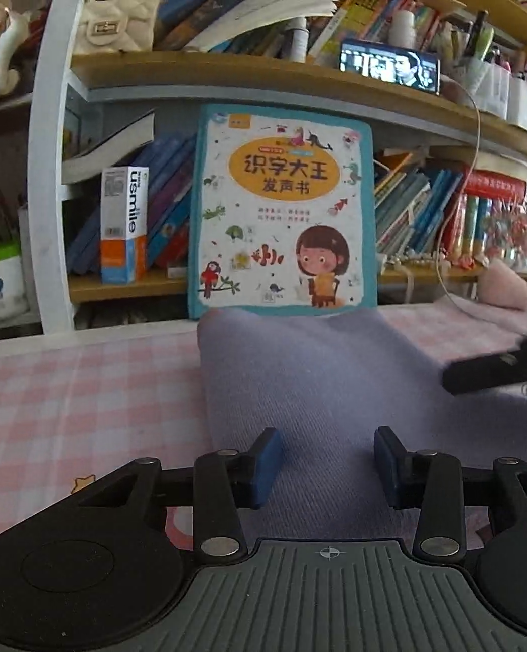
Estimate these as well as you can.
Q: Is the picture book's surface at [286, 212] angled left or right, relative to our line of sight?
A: Right
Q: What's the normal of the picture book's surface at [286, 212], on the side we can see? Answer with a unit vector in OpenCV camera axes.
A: (0.18, 0.02, -0.98)
